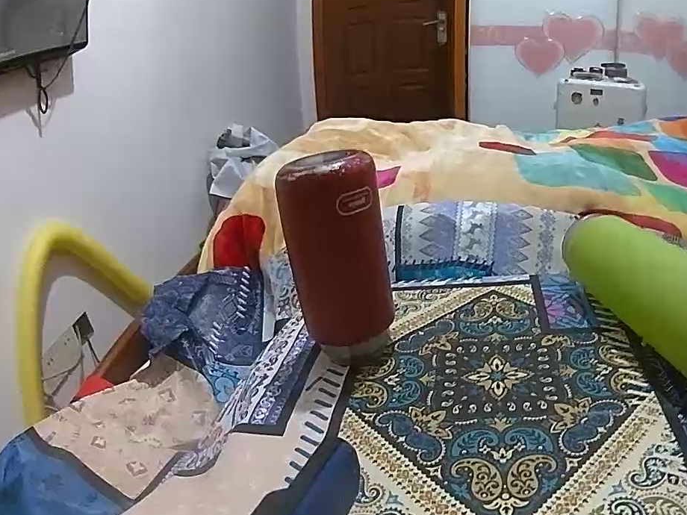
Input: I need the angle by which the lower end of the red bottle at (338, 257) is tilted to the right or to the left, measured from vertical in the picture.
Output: 9 degrees right
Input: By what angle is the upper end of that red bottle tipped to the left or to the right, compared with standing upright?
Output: 2 degrees right
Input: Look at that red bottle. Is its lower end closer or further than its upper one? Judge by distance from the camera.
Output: Further
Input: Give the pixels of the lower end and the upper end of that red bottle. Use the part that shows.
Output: (359, 362) and (325, 152)
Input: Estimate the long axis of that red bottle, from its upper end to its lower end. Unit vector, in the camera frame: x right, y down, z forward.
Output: x=0.16, y=0.92, z=0.36
